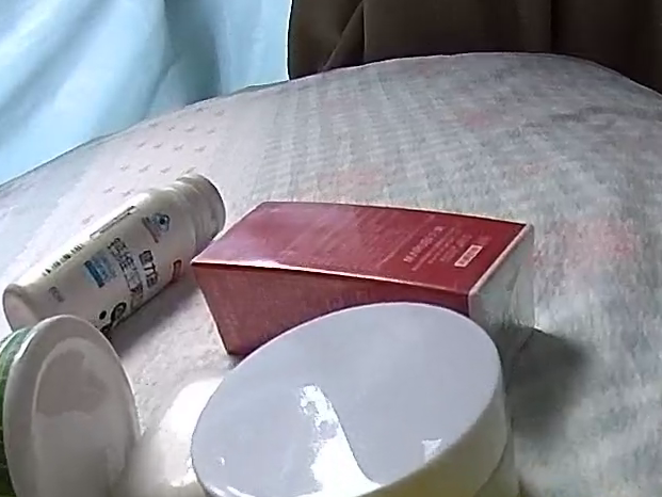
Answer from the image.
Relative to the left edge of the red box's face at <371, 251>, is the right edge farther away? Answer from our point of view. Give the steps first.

Normal (right, down, forward): x=-0.20, y=-0.84, z=-0.50
Result: no

